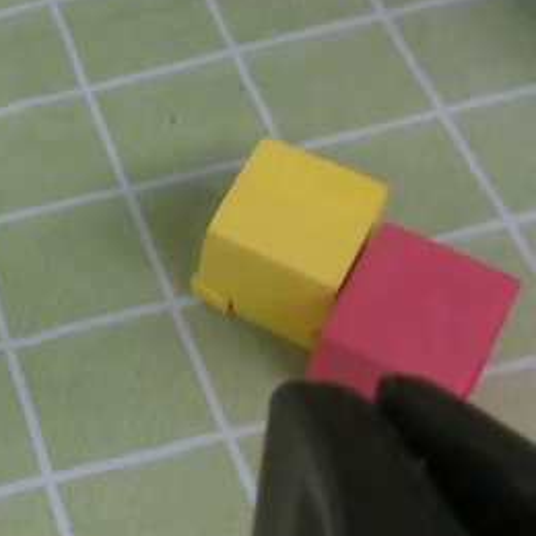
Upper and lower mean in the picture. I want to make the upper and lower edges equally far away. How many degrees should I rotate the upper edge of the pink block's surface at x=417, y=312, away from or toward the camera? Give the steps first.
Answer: Normal (right, down, forward): x=0.12, y=-0.48, z=-0.87
Result: Turn it 28° toward the camera
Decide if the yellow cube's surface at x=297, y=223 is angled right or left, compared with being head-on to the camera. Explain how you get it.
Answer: Normal (right, down, forward): x=0.10, y=-0.48, z=-0.87
Result: Right
